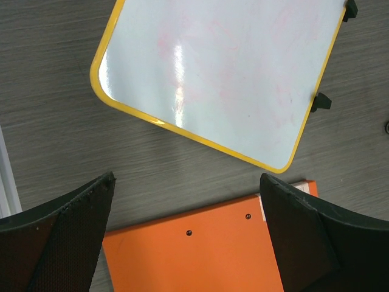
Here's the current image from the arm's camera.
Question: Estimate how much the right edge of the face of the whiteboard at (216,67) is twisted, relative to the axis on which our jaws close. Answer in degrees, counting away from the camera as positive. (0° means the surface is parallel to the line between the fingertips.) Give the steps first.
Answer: Normal (right, down, forward): x=0.55, y=0.16, z=-0.82
Line between the fingertips: x=1.00, y=0.00, z=0.01
Result: 33

